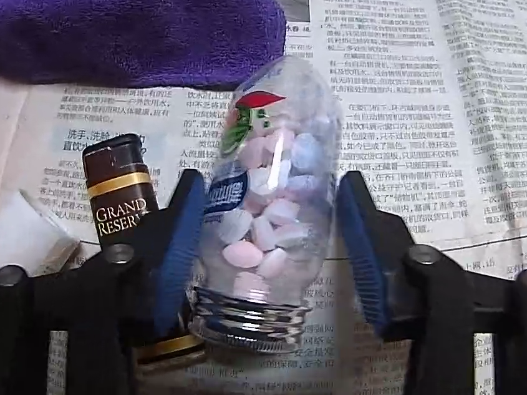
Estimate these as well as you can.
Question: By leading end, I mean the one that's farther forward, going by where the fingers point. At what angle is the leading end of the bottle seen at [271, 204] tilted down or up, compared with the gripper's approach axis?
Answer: 49° up

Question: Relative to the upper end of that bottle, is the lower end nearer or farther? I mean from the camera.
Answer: Nearer

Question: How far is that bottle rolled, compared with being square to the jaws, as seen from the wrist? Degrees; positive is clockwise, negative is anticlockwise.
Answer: 14

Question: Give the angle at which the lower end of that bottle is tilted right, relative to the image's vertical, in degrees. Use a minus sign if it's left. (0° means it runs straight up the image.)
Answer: -11

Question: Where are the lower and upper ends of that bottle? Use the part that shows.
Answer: [242, 348] and [298, 58]

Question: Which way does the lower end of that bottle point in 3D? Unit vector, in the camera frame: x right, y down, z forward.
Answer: [-0.19, 0.97, -0.16]

